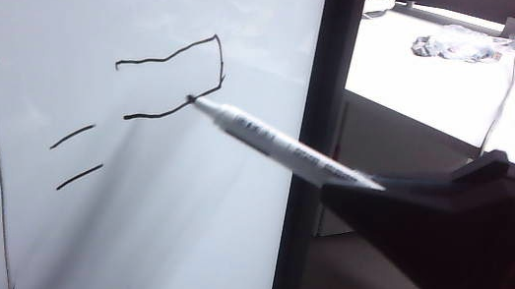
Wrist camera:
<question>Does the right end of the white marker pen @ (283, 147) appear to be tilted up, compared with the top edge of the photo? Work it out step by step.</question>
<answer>Ends: right (379, 197); left (193, 101)
Result: no</answer>
